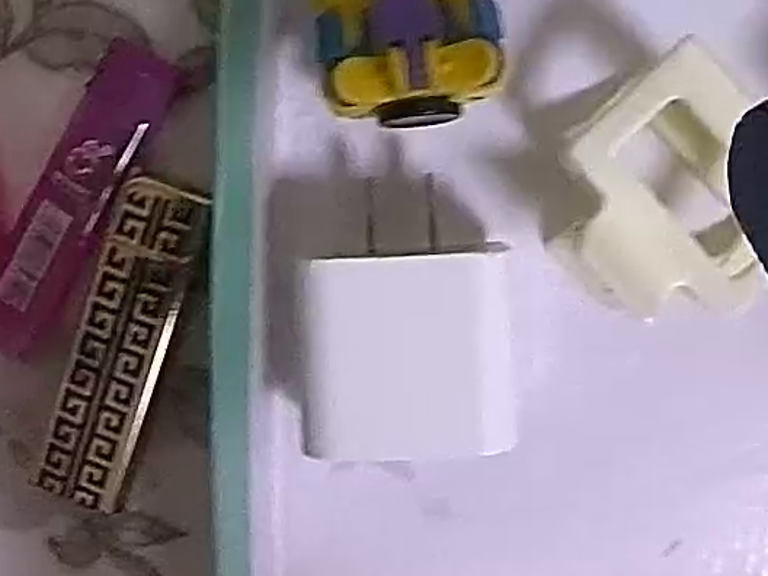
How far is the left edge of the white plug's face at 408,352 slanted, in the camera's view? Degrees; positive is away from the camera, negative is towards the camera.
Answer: 0
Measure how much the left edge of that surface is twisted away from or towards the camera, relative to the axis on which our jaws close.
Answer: 4 degrees away from the camera.
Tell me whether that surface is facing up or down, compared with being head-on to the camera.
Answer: Down.
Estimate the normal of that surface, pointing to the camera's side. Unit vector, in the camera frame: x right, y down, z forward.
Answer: x=-0.03, y=0.10, z=-0.99
